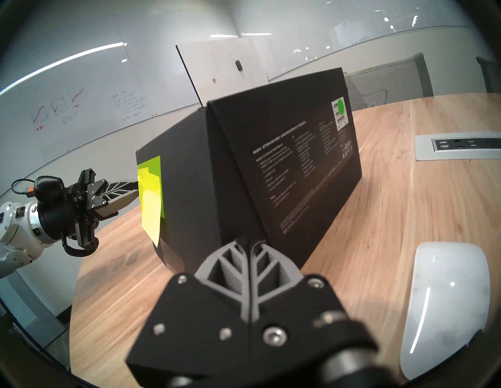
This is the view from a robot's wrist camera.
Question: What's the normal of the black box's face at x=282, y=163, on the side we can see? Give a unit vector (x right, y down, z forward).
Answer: [0.66, 0.06, -0.75]

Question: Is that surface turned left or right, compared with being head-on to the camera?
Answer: Right

